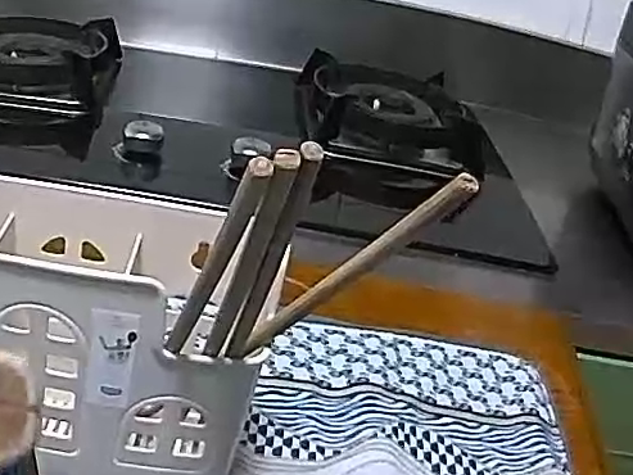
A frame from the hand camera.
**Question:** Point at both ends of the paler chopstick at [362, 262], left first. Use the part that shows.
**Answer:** [245, 345] and [474, 175]

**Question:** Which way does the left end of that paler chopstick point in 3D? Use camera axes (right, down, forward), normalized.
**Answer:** x=-0.64, y=0.50, z=0.58

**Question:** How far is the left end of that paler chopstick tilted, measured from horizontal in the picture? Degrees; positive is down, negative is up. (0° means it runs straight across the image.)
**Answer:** 37

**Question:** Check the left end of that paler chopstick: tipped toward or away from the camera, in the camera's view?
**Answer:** away

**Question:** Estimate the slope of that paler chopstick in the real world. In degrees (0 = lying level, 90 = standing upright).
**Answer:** 58 degrees

